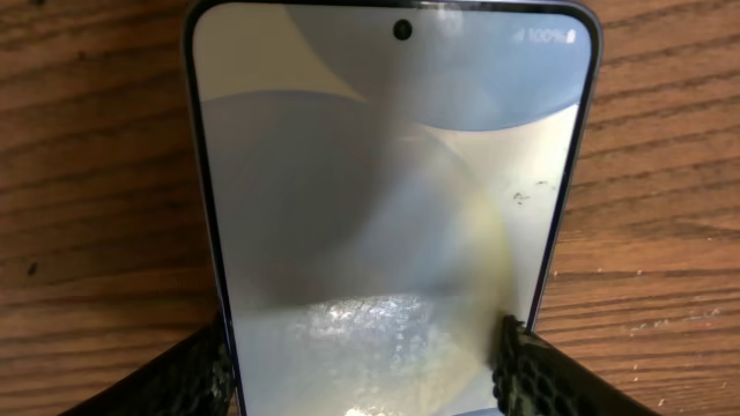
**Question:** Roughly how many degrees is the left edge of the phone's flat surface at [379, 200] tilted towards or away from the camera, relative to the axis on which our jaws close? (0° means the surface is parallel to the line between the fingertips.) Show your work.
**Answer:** Normal (right, down, forward): (0.08, 0.36, -0.93)
Line between the fingertips: (1.00, 0.01, 0.00)
Result: towards by 5°

